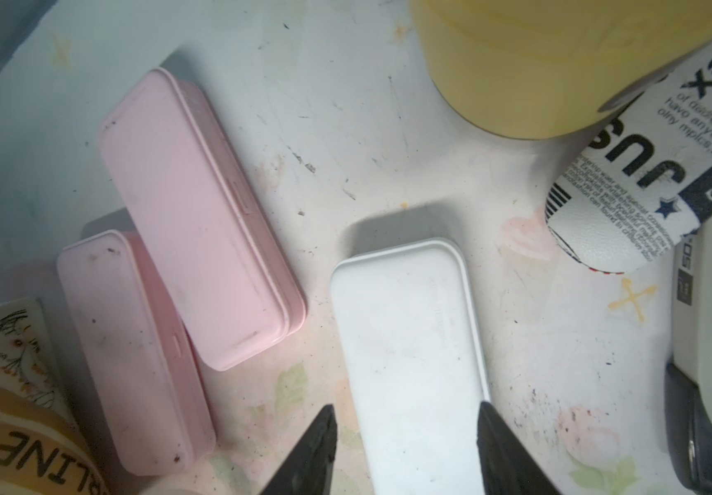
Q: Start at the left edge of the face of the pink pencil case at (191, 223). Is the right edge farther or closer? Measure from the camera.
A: closer
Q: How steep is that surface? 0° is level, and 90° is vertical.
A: 1°
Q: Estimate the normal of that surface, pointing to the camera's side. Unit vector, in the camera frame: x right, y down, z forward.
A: [-0.37, 0.10, -0.93]
